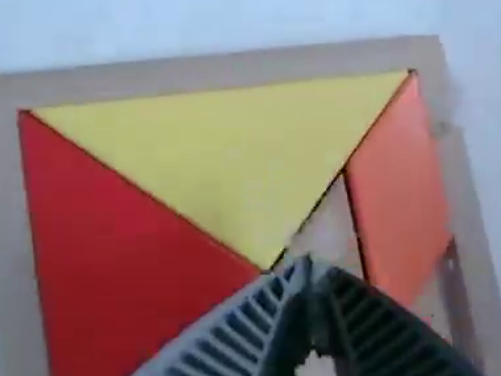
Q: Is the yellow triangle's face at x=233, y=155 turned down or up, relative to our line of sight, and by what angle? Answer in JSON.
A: {"direction": "up", "degrees": 12}
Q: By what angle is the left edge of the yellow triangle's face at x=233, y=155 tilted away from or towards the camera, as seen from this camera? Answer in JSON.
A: {"direction": "none", "degrees": 0}
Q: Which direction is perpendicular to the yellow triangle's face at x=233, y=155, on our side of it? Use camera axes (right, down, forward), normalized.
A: (0.02, -0.15, -0.99)
